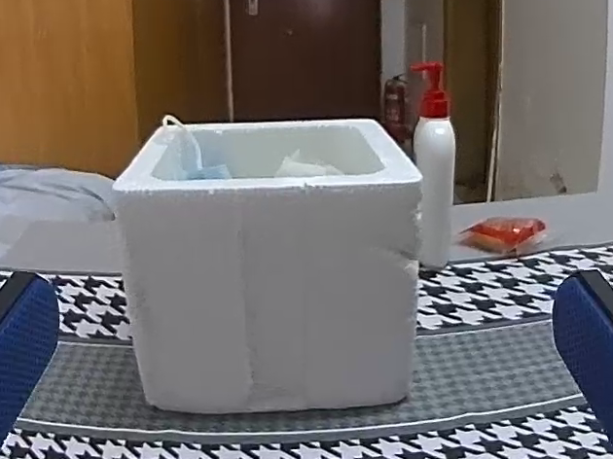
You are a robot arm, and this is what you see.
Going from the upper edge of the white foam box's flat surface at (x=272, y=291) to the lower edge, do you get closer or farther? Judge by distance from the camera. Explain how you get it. Normal (right, down, forward): [0.08, 0.38, -0.92]
Result: Farther.
